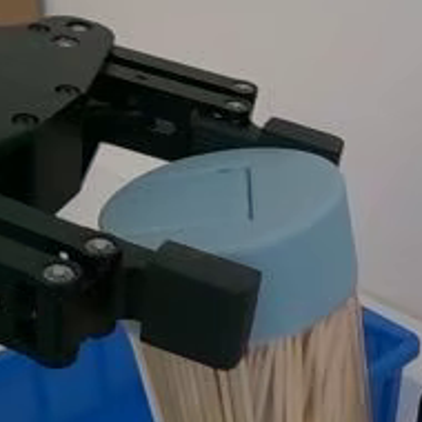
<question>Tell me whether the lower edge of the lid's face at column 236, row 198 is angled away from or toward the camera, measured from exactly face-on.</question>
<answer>toward the camera</answer>
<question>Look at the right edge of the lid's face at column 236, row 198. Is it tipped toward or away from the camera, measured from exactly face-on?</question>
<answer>toward the camera</answer>
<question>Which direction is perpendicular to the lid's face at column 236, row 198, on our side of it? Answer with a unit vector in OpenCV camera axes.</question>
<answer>x=-0.18, y=-0.89, z=-0.43</answer>
